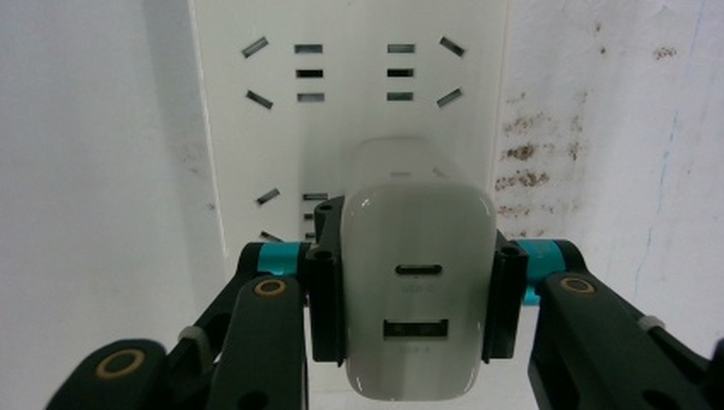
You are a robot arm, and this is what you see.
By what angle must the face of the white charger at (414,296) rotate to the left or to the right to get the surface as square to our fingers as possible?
turn it 2° to the left
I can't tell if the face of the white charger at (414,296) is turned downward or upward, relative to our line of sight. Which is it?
downward
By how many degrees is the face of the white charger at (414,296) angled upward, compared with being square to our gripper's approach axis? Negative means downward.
-2
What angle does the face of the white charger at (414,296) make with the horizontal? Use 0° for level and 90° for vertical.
1°
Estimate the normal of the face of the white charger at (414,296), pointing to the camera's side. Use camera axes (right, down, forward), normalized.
(0.04, 0.33, -0.94)
